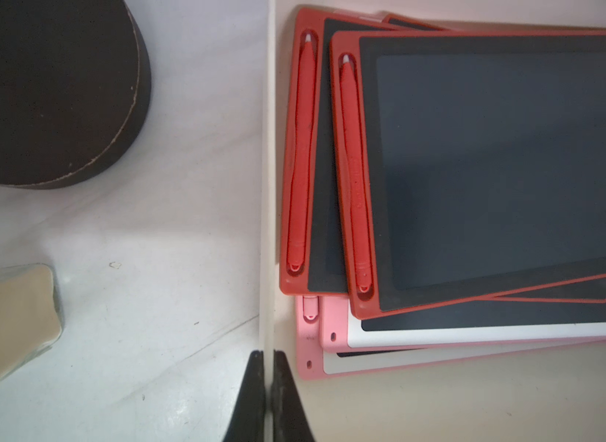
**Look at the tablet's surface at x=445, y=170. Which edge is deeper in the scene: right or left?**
the right edge

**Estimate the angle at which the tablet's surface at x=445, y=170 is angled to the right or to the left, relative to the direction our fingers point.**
to the right by 7 degrees

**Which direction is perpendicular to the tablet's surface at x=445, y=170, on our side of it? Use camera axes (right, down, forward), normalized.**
(0.28, 0.07, -0.96)

